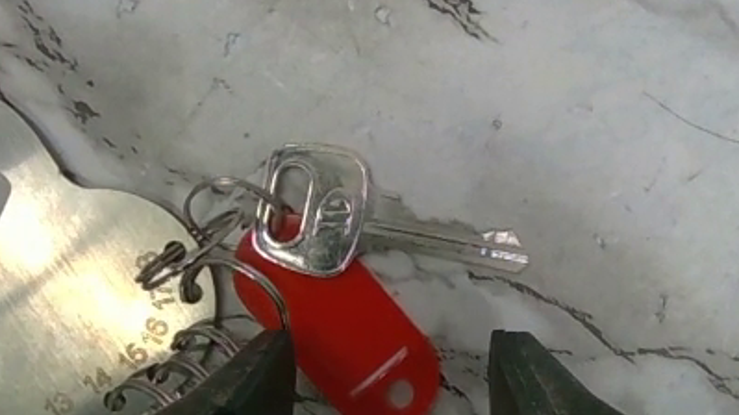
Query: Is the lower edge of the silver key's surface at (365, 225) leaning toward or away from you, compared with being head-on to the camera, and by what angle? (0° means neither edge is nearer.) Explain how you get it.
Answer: Normal (right, down, forward): [-0.03, 0.03, -1.00]
Result: 3° away from me
